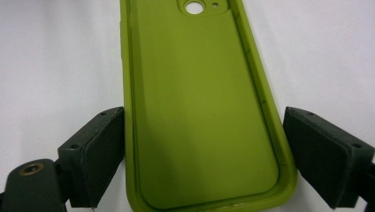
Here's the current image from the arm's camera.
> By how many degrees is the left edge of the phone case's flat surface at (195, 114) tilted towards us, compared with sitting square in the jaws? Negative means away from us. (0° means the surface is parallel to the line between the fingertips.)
2
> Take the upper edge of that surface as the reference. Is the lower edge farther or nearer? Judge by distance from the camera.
nearer
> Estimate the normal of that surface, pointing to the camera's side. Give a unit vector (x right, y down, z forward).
(0.05, -0.33, -0.94)
